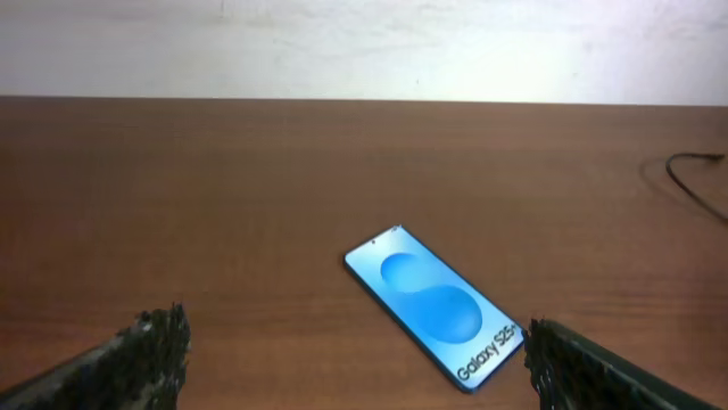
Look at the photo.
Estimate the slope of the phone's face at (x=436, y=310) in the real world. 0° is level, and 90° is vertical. 1 degree
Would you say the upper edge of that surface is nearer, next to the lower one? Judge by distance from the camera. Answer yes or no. No
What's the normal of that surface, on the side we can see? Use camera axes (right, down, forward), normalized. [0.03, -0.75, -0.67]
